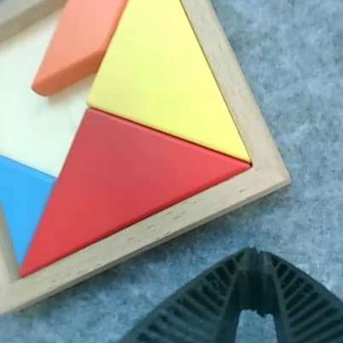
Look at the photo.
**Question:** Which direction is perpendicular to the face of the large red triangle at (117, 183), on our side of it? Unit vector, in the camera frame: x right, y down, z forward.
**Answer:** (-0.41, -0.15, -0.90)

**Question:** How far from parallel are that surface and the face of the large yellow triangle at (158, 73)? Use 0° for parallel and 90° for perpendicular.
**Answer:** 1 deg

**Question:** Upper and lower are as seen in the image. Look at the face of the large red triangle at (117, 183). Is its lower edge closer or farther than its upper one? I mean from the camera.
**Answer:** closer

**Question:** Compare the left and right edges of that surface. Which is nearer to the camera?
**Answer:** right

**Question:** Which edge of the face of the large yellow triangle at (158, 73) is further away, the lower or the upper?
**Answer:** upper

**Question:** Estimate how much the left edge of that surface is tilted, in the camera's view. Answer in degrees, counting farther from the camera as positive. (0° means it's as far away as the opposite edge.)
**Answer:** 27

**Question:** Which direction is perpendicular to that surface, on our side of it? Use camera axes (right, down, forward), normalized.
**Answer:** (-0.41, -0.17, -0.90)

